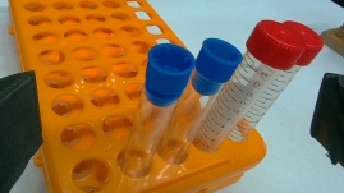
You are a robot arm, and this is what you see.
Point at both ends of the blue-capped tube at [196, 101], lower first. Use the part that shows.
[165, 160] and [227, 42]

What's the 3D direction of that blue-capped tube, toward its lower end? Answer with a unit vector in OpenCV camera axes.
(-0.29, 0.68, 0.68)

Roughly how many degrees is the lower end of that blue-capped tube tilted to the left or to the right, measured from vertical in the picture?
28° left.

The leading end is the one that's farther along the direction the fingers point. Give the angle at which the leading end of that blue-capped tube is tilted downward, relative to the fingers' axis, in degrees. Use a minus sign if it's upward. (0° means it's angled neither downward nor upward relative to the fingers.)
67

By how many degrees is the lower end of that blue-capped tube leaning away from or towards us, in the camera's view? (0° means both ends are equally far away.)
44° away.

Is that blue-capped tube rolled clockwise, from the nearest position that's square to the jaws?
Yes.

